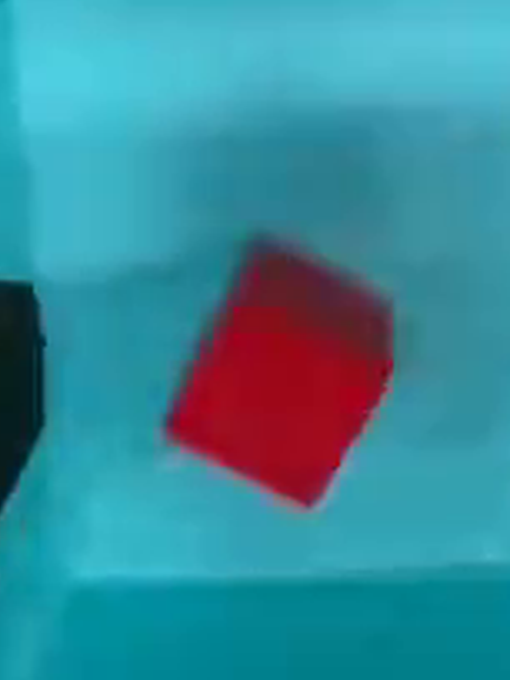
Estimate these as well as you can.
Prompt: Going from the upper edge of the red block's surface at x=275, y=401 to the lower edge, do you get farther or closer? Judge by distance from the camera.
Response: farther

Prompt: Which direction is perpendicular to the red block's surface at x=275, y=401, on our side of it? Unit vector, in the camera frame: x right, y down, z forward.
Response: [-0.12, 0.42, -0.90]

